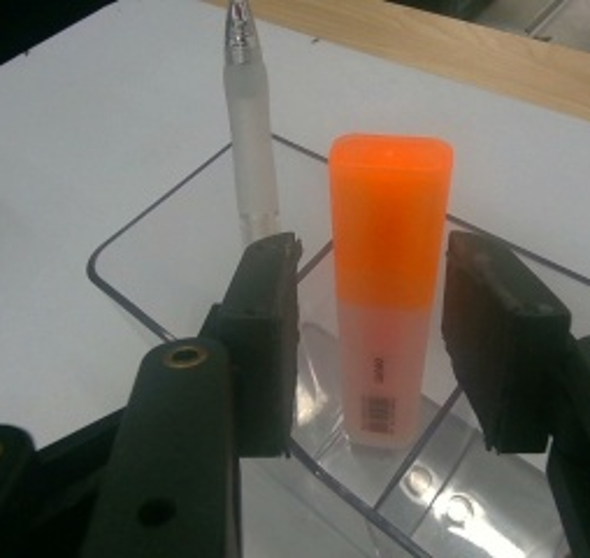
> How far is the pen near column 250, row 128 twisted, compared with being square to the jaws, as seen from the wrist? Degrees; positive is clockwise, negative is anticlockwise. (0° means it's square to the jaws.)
-2
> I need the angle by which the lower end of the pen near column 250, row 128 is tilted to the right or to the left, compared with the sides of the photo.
right by 5°
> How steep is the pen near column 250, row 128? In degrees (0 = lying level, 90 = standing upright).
61°
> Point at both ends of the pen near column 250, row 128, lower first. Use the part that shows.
column 261, row 241 and column 239, row 0
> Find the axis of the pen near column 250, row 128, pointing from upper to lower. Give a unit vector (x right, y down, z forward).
[0.06, 0.91, 0.41]
